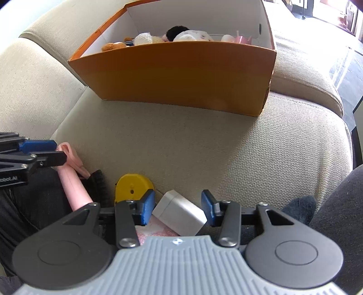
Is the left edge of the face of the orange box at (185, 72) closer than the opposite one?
no
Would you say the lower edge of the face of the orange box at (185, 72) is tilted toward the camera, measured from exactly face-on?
no
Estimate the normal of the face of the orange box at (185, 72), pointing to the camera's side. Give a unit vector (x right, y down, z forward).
x=-0.27, y=0.90, z=-0.34
